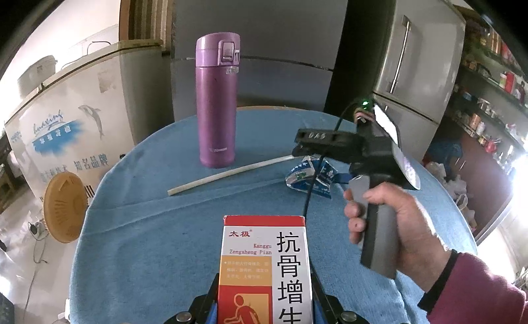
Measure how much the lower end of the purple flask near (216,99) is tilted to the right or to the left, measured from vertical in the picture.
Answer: Left by 1 deg
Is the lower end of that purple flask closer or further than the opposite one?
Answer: Further
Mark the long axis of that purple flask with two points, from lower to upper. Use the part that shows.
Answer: (217,168) and (219,32)
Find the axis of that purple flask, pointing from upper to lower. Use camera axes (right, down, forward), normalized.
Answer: [-0.12, 0.82, 0.57]
